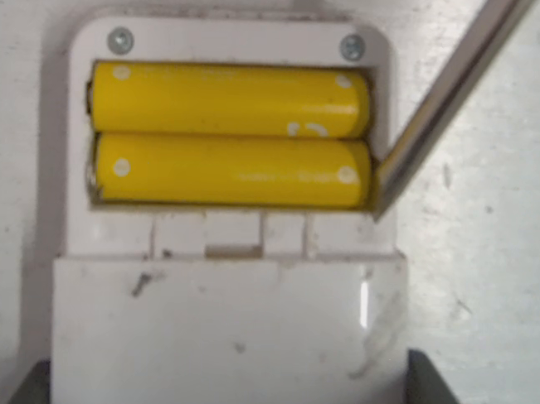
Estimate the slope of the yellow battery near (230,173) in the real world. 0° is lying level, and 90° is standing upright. 3°
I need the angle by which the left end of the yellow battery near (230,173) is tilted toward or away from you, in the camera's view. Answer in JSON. {"direction": "toward", "degrees": 4}
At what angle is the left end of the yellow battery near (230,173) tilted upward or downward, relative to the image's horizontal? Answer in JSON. {"direction": "up", "degrees": 3}
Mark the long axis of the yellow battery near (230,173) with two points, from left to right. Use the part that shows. (94,166) and (371,179)
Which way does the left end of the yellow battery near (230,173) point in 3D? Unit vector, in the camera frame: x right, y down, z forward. [-0.99, -0.02, -0.13]
